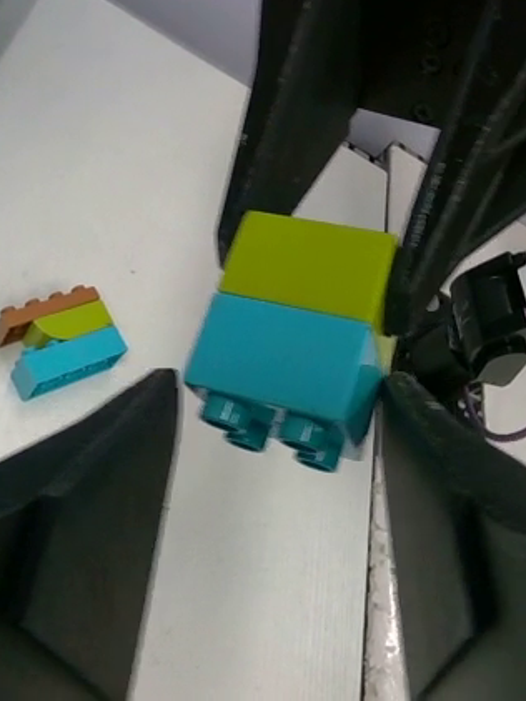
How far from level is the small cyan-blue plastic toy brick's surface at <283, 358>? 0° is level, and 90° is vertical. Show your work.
Normal (right, down, forward): x=-0.25, y=-0.32, z=-0.91
Up: x=0.50, y=-0.40, z=-0.77
Result: 45°
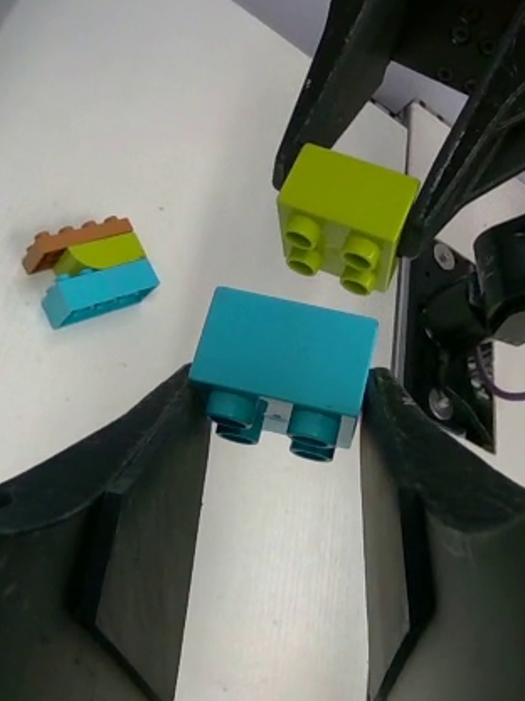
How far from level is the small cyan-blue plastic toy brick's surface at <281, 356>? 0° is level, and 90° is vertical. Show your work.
Normal (right, down, forward): x=-0.12, y=-0.27, z=-0.96
Up: x=0.54, y=-0.33, z=-0.77
Result: 41°
